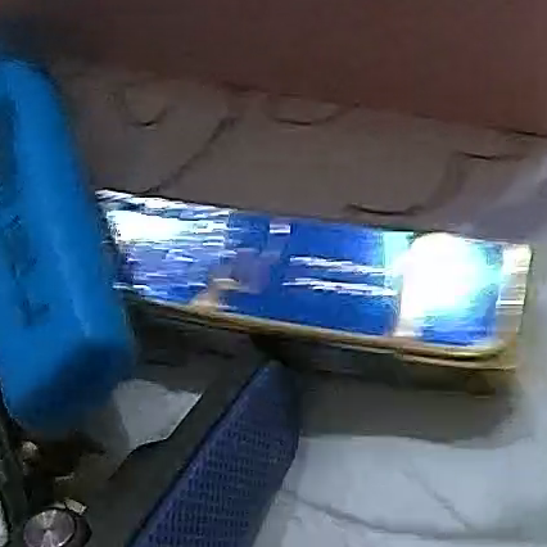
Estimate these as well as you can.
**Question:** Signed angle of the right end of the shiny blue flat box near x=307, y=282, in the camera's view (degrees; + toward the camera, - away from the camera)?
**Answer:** 22

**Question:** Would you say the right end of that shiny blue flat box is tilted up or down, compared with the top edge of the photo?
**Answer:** Down.

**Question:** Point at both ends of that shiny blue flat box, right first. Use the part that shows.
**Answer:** x=525, y=313 and x=94, y=241

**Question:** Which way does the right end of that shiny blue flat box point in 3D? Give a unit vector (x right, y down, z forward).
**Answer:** x=0.91, y=0.14, z=-0.39

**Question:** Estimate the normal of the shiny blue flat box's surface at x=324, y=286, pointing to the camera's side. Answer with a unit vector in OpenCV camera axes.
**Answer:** x=-0.28, y=-0.48, z=-0.83

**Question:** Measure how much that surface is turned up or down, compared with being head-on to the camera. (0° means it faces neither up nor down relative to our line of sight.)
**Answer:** 28 deg up.

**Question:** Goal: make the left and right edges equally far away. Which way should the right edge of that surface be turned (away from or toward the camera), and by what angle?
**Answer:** Turn it 15 deg away from the camera.

